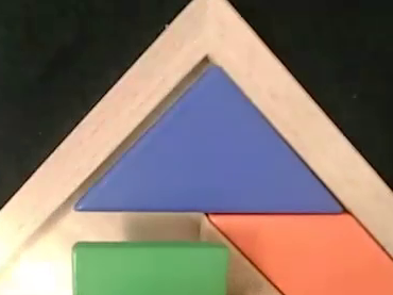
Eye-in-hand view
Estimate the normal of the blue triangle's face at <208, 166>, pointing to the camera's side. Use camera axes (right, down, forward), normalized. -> x=0.07, y=0.22, z=-0.97
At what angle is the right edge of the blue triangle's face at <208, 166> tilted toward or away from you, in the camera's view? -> 6 degrees away
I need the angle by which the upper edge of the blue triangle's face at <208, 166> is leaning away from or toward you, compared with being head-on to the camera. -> 15 degrees toward
